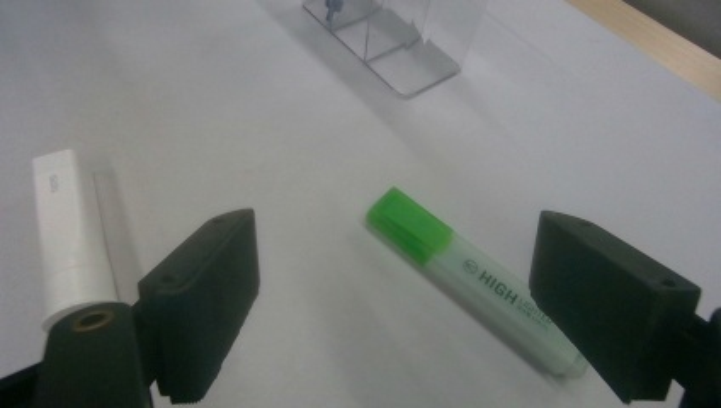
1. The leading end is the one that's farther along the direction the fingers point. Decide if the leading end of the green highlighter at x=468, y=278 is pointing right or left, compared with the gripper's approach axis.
left
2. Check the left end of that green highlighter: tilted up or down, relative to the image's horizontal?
up
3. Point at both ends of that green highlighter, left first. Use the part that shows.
x=376, y=201 and x=582, y=373
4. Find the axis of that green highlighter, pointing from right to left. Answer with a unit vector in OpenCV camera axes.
(-0.72, -0.62, 0.31)
